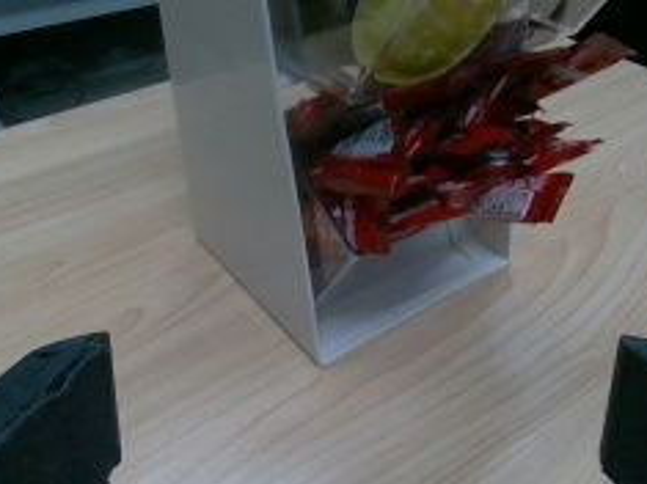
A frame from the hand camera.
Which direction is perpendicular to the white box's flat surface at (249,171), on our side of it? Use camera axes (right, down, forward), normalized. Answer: [-0.79, 0.36, -0.49]
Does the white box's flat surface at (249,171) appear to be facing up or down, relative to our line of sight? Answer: Down
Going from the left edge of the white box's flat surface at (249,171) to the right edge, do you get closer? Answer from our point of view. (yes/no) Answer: Yes
